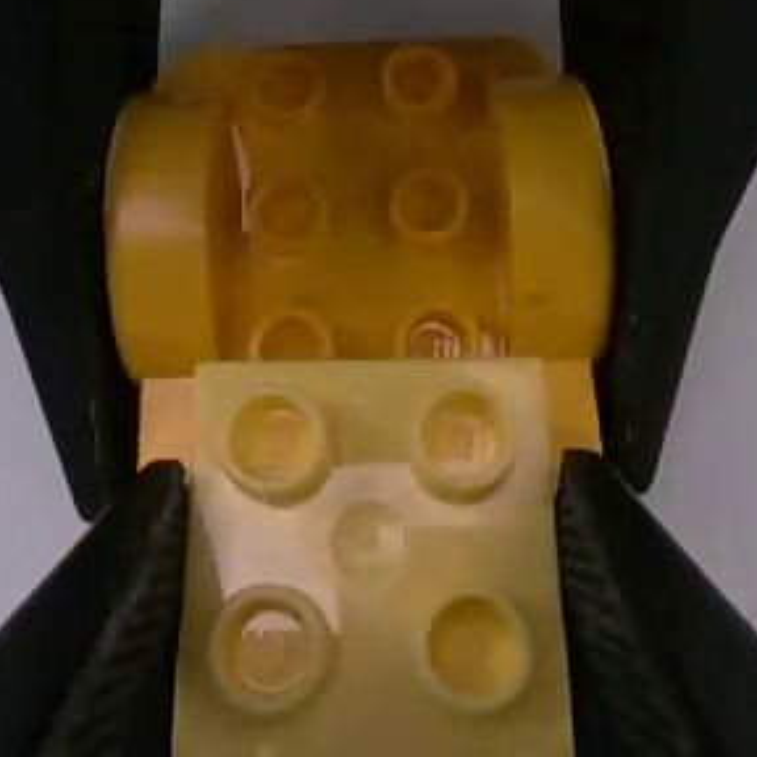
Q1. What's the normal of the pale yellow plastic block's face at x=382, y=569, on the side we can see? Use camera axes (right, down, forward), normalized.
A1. (-0.02, -0.13, -0.99)

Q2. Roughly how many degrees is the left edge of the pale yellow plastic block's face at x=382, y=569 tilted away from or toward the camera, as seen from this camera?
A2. 1° away

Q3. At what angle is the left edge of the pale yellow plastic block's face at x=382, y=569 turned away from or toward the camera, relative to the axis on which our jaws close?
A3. 1° away

